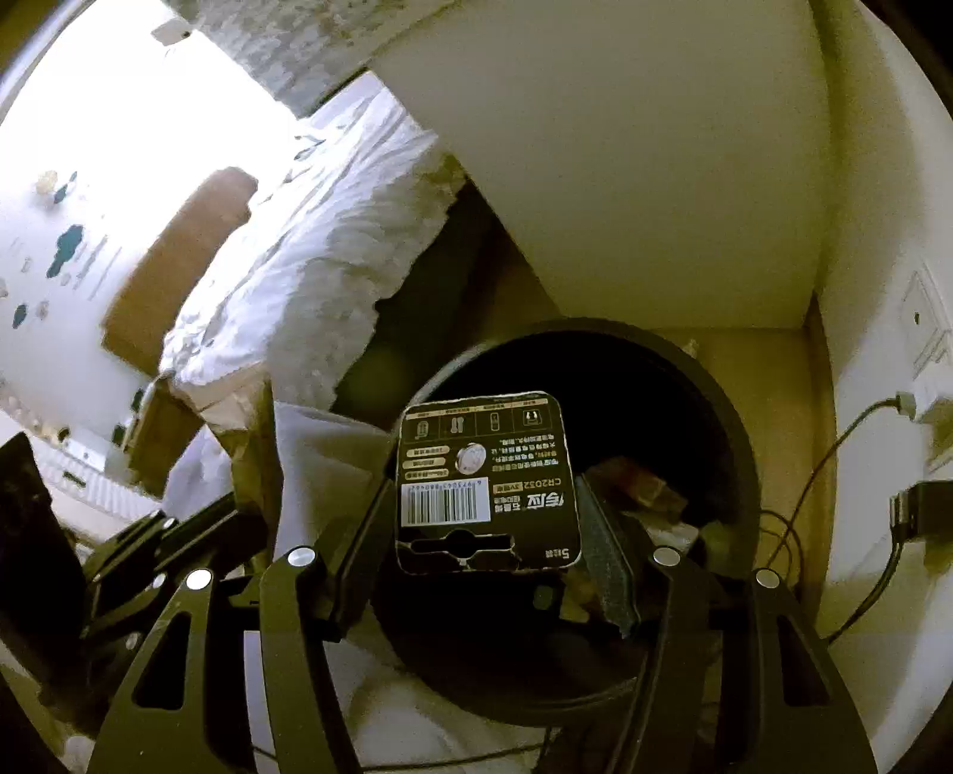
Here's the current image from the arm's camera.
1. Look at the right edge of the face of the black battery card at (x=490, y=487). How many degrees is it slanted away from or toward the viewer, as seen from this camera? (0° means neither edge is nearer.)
7 degrees toward
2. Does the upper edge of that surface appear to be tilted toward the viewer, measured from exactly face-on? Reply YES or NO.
NO
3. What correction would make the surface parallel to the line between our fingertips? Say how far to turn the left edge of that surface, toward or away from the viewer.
Turn it 8 degrees toward the viewer
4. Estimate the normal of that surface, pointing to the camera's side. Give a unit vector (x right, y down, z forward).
x=-0.15, y=-0.55, z=-0.82
